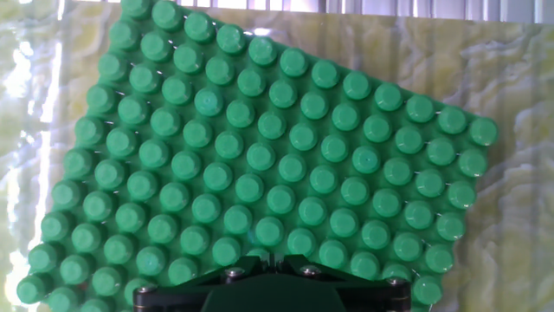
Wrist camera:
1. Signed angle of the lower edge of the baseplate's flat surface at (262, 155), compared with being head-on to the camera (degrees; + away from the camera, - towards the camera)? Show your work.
Normal (right, down, forward): (0.02, -0.01, -1.00)
Result: -1
